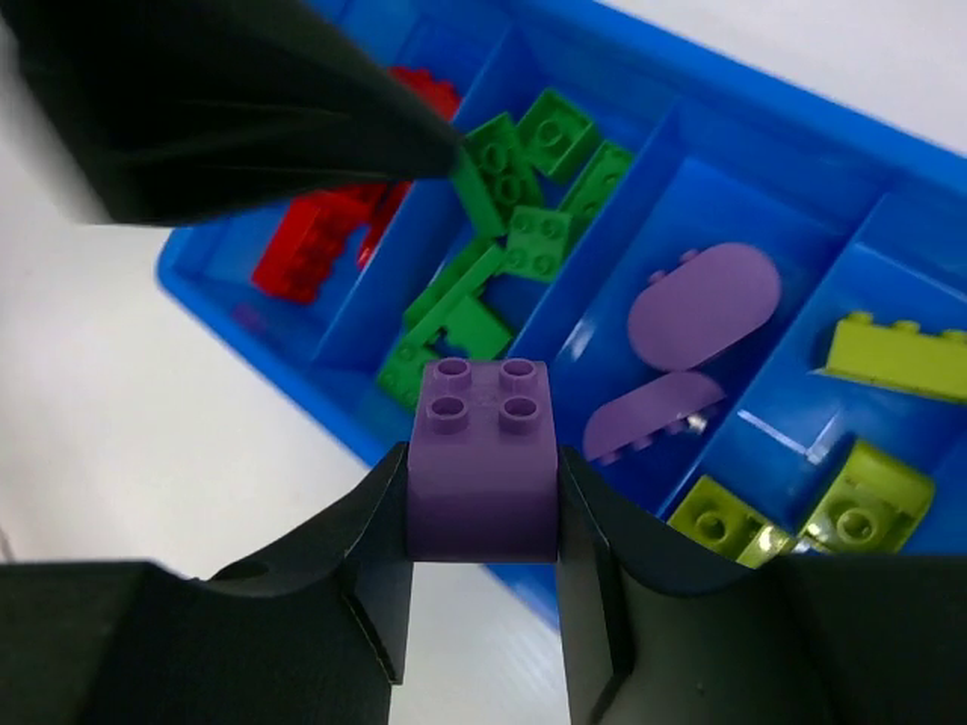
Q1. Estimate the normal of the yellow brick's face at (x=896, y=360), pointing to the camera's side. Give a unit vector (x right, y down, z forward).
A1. x=-0.32, y=-0.07, z=-0.94

